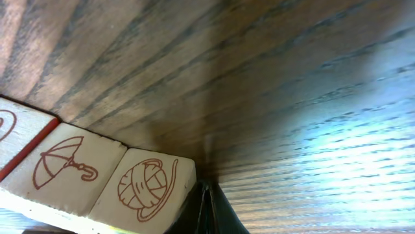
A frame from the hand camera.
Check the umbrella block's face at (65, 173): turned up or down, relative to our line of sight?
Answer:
Up
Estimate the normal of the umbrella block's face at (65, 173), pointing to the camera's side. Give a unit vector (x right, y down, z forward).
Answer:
(0.20, -0.53, -0.83)
